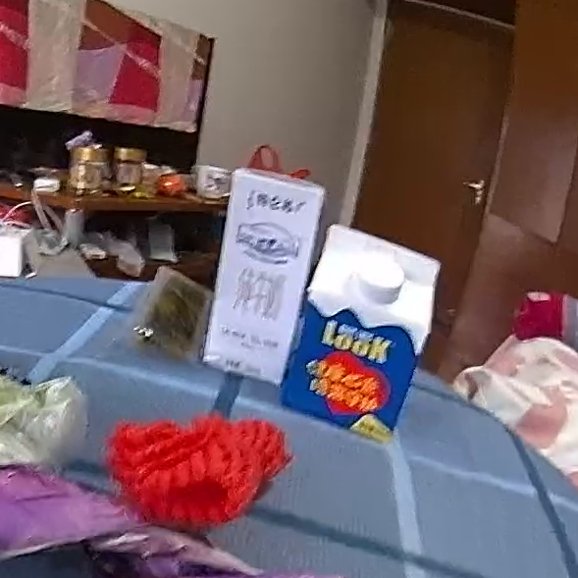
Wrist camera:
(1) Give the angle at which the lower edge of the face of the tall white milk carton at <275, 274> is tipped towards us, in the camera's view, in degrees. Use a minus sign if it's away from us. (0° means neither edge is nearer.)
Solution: -12
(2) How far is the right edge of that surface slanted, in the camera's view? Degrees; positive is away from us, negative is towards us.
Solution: -6
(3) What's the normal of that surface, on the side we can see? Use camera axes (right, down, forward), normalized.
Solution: (-0.09, 0.22, -0.97)
